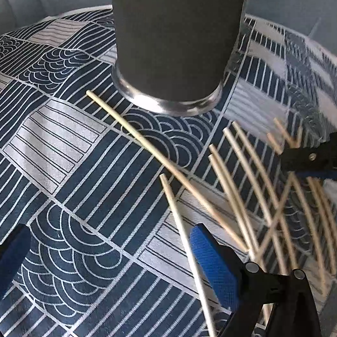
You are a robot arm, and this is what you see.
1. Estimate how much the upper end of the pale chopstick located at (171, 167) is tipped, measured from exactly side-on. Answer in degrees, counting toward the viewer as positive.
-11
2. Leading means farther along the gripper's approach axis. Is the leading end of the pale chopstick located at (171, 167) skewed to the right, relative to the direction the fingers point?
no
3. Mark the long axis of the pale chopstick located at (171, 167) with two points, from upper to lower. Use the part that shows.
(86, 90) and (246, 251)
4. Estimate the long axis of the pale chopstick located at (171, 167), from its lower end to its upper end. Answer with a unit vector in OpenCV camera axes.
(-0.71, -0.69, 0.14)
